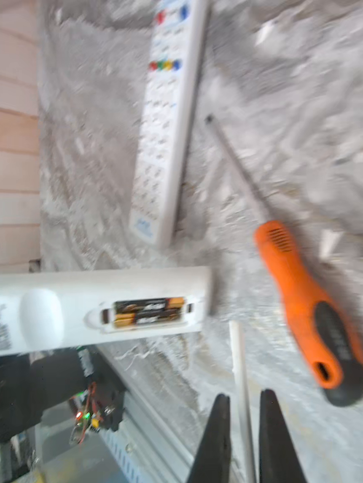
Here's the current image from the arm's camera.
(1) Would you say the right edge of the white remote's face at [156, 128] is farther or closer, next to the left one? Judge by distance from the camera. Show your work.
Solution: Normal (right, down, forward): (-0.79, 0.03, -0.62)
Result: closer
